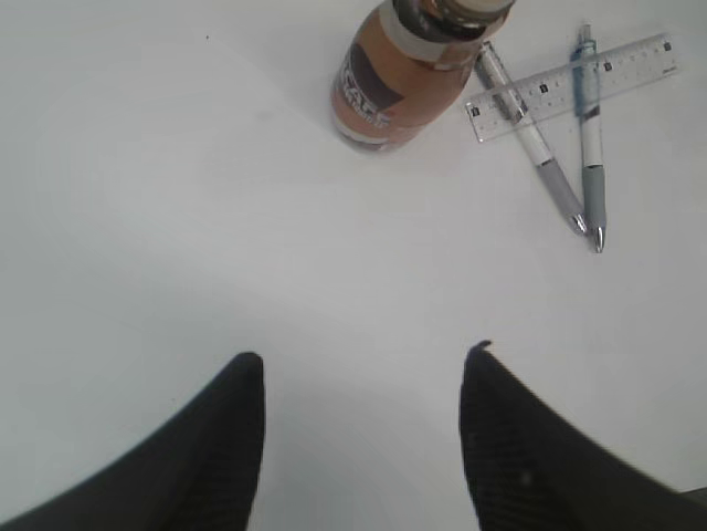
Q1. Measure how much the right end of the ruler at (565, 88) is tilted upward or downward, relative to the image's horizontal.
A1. upward by 19°

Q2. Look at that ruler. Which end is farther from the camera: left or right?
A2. the right end

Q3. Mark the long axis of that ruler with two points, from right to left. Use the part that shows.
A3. (675, 51) and (469, 121)

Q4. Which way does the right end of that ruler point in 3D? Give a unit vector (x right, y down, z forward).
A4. [0.91, -0.35, 0.23]

